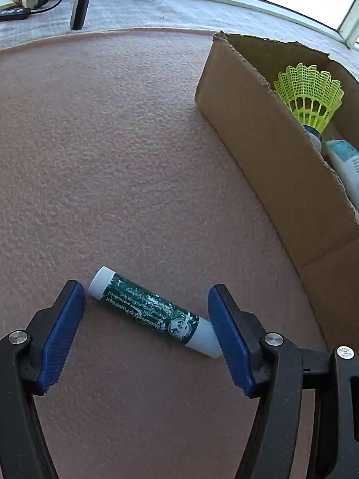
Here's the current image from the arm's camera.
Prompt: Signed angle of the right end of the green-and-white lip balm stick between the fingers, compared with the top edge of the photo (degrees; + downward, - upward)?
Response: 28

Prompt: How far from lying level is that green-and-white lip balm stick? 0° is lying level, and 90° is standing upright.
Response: 4 deg

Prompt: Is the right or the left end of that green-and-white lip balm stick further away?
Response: right

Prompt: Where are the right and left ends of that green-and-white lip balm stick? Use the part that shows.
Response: (224, 347) and (94, 277)

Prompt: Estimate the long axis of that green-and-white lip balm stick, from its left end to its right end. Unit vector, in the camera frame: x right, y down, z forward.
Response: x=0.86, y=0.50, z=0.12

